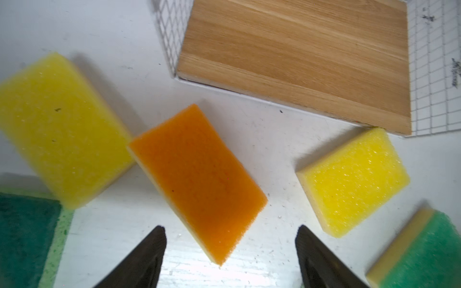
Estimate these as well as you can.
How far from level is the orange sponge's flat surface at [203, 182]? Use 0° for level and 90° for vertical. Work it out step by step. Normal (right, down, forward): [0.40, -0.25, -0.88]
Up: [0.16, -0.13, -0.98]
Result: 16 deg.
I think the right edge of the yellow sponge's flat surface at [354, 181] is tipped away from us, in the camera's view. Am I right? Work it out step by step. Normal (right, down, forward): [0.17, -0.12, -0.98]
Result: Yes.
